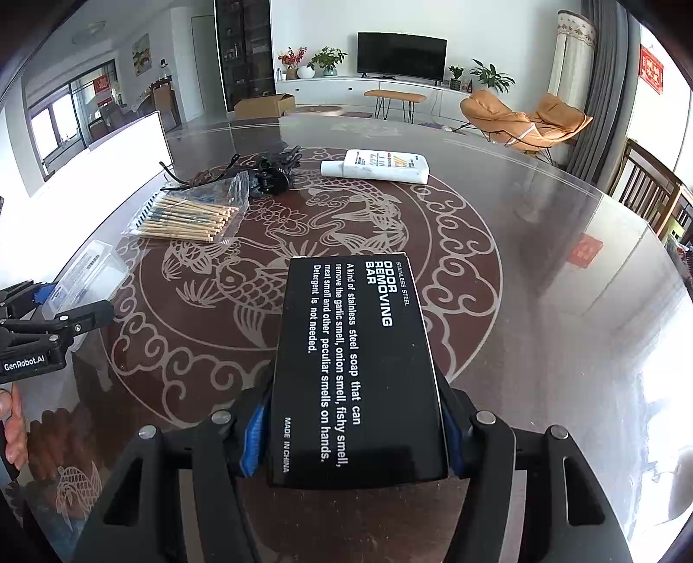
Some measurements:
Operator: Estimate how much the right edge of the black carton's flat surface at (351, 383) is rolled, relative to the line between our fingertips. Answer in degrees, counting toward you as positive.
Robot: 1
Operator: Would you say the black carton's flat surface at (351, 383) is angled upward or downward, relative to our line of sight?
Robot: Up.
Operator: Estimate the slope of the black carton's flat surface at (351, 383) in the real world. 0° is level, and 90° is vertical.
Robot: 2°.
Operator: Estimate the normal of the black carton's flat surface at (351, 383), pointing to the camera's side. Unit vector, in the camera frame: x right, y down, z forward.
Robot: (-0.02, -0.70, -0.72)
